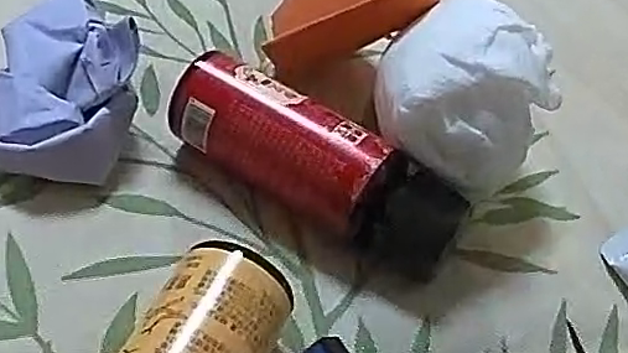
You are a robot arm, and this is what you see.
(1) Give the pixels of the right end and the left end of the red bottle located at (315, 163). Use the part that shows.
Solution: (450, 245) and (177, 84)
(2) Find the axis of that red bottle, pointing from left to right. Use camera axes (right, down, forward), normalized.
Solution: [0.84, 0.49, -0.24]
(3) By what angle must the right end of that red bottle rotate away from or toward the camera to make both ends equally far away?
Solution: Turn it 15 degrees away from the camera.
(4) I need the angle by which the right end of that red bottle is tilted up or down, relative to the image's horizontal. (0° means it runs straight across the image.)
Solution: 31 degrees down.
